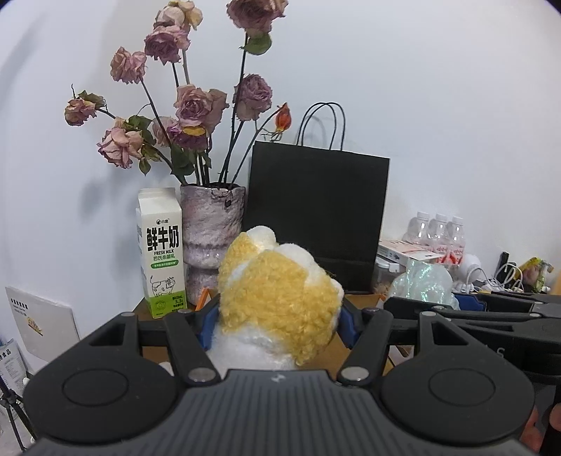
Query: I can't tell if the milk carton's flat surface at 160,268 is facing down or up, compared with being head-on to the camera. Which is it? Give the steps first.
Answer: Normal (right, down, forward): x=0.62, y=0.21, z=-0.76
Result: down
